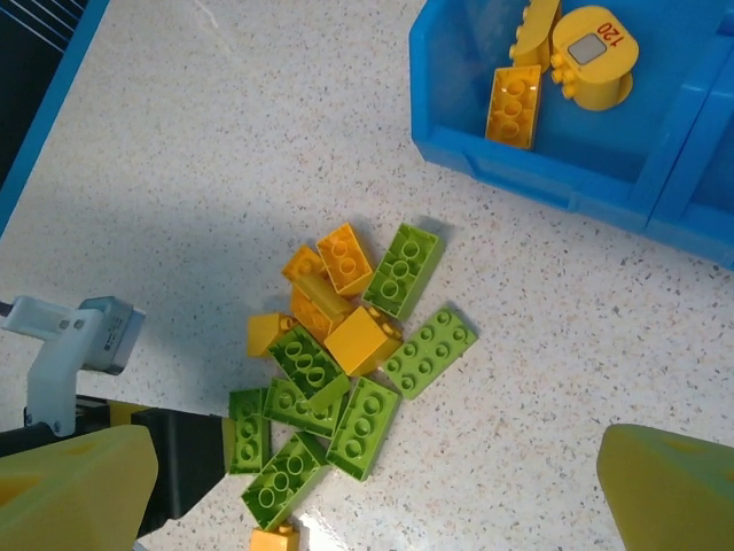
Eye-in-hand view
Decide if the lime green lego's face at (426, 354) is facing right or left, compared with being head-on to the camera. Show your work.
Normal (right, down, forward): x=-0.38, y=-0.26, z=-0.89
Result: Left
